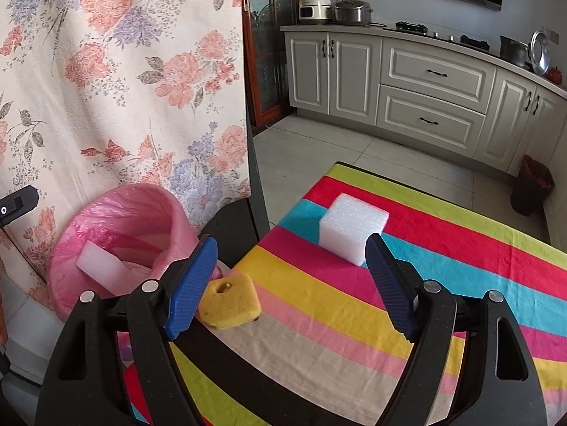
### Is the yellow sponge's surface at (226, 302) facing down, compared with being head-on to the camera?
no

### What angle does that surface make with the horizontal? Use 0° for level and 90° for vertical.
5°

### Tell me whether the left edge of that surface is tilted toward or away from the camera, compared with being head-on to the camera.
away

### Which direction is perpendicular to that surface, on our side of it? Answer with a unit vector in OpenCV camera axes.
(-0.12, -0.61, -0.78)

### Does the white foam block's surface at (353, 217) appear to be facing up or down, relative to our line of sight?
up

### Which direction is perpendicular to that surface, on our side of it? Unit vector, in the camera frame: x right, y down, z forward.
(-0.11, -0.61, -0.78)

